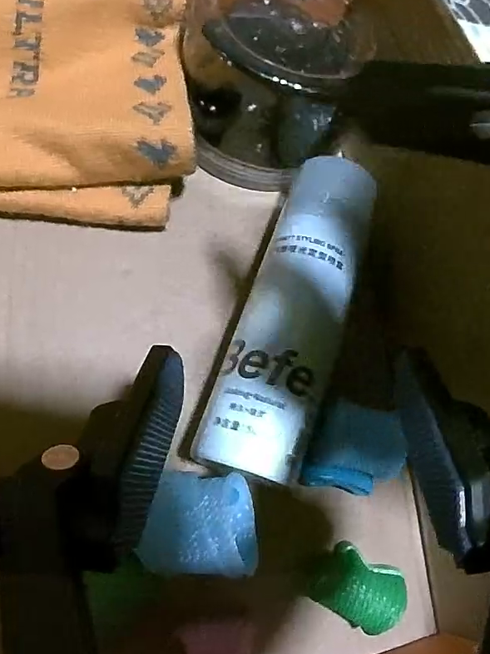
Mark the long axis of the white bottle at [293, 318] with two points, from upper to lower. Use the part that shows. [345, 159] and [238, 475]
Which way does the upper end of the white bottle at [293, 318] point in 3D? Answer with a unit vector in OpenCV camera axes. x=0.33, y=-0.87, z=0.37
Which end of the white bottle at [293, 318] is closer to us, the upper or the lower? Lower
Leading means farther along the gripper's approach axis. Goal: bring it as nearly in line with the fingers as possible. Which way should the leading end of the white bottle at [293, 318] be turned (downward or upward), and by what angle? Turn it down by 40°
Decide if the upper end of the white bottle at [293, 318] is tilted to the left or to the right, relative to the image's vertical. Right
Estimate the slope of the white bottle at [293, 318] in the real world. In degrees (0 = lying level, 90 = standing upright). 0°
